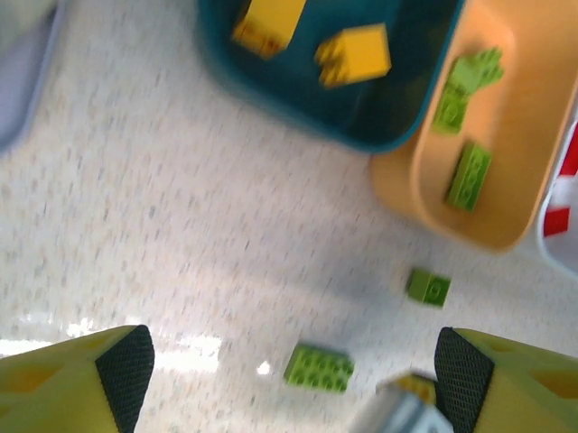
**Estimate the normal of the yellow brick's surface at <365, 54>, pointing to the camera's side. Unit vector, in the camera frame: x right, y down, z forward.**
x=0.42, y=0.15, z=-0.90

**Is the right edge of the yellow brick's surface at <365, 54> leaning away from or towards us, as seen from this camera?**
Away from us

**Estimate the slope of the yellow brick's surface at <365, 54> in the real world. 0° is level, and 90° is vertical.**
2 degrees

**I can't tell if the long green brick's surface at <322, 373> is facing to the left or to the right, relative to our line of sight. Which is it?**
To the right

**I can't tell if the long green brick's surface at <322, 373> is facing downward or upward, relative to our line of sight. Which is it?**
Downward

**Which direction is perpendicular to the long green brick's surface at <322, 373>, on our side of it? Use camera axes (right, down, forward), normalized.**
x=0.45, y=0.08, z=-0.89

